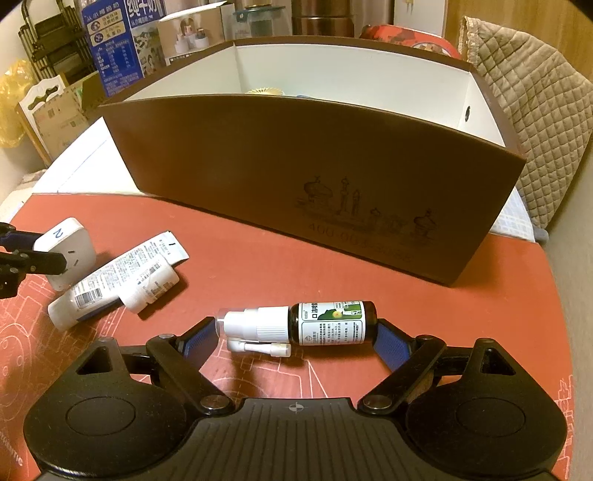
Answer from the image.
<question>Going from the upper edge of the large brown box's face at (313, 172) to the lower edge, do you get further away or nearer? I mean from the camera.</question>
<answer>Further away</answer>
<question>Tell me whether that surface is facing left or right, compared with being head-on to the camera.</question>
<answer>Left</answer>
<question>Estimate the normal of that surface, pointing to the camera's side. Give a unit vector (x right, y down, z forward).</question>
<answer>[-0.41, 0.73, -0.55]</answer>
